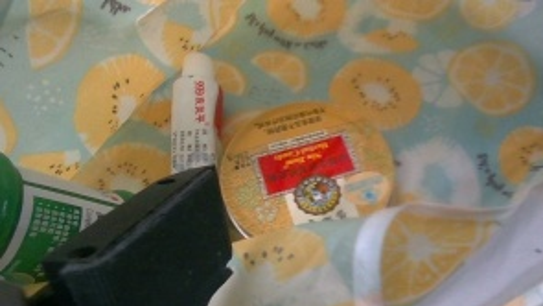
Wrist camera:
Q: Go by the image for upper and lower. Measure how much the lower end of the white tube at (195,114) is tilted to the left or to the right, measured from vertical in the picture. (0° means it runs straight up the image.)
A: 2 degrees left
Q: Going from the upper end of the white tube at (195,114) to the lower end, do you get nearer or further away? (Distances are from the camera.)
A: nearer
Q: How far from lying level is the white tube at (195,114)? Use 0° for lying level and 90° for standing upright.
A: 1 degree
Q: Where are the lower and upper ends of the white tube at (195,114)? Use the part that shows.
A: (193,174) and (197,52)
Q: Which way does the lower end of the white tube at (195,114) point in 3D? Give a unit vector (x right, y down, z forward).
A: x=0.03, y=0.84, z=-0.54
